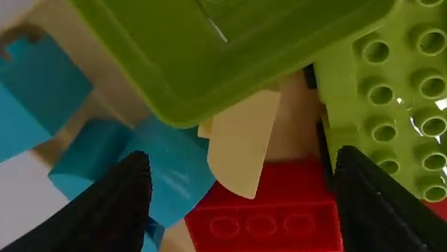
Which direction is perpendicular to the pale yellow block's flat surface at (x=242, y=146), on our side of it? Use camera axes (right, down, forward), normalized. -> [-0.09, 0.51, -0.86]
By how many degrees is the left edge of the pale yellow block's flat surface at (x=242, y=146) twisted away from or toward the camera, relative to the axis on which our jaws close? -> 3 degrees away
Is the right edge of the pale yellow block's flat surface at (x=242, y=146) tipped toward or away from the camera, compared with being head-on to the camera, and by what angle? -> 3 degrees toward
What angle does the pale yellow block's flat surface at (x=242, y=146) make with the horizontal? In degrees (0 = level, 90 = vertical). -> 10 degrees
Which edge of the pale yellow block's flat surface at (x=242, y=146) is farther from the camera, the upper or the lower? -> lower
